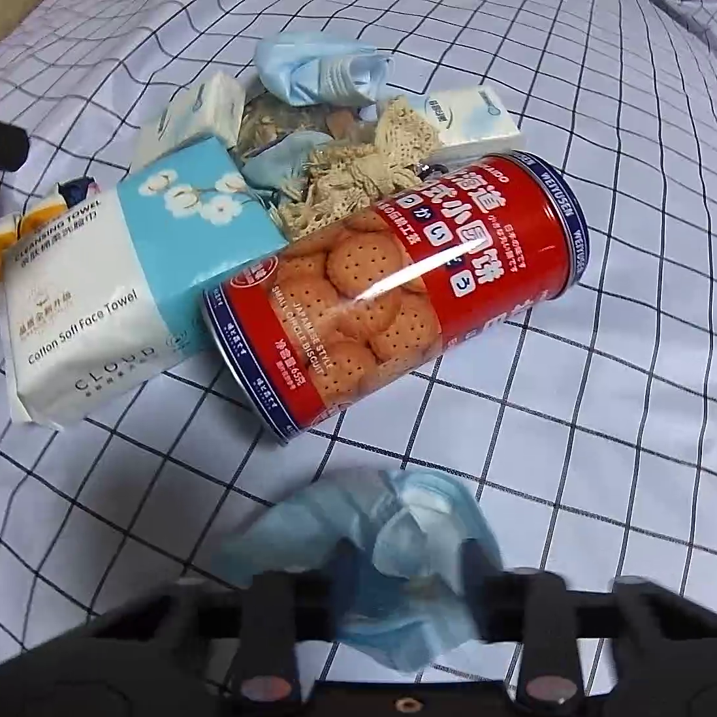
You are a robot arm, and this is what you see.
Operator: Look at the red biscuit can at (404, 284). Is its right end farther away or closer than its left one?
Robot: Farther away
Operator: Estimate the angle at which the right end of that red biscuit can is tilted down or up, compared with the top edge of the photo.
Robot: 28° up
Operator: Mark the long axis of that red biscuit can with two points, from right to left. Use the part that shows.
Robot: (577, 201) and (237, 381)
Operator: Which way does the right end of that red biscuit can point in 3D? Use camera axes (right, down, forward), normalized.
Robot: [0.86, -0.50, 0.10]
